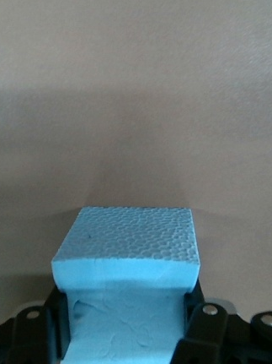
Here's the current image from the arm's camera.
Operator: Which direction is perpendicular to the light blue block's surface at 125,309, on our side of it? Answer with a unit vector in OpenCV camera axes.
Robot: x=-0.04, y=0.25, z=-0.97
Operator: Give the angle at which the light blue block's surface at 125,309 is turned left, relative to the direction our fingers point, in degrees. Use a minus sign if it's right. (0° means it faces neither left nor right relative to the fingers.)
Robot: 1
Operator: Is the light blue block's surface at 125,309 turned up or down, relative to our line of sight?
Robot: down
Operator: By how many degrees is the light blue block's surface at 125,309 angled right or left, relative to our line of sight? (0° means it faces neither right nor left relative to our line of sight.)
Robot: left by 5°
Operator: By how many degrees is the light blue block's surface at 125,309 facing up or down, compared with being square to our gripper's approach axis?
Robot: down by 5°
